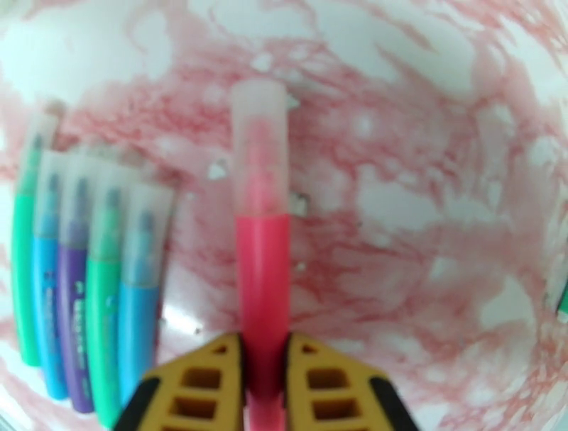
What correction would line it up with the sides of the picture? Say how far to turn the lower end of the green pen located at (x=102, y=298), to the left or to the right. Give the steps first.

Ends: lower (x=109, y=427); upper (x=120, y=165)
Result: Turn it 2° to the right

